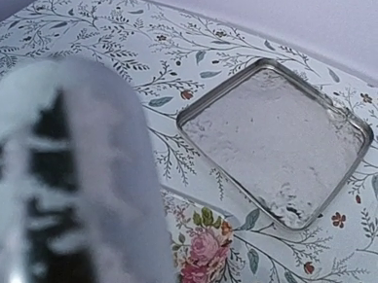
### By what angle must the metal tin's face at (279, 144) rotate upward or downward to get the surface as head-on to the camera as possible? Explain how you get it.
Normal (right, down, forward): x=0.06, y=-0.63, z=-0.78
Result: turn it 40 degrees downward

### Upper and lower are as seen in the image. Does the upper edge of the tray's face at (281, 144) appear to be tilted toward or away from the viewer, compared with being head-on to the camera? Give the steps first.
Normal (right, down, forward): x=0.06, y=-0.63, z=-0.78
Result: away from the viewer

